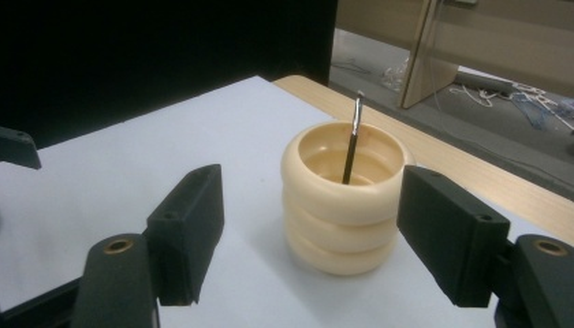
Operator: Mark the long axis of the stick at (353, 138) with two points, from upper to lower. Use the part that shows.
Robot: (362, 91) and (345, 184)
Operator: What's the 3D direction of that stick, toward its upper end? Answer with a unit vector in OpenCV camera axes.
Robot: [0.16, -0.98, -0.07]
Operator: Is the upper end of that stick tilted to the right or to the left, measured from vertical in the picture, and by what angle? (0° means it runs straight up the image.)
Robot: To the right by 10 deg
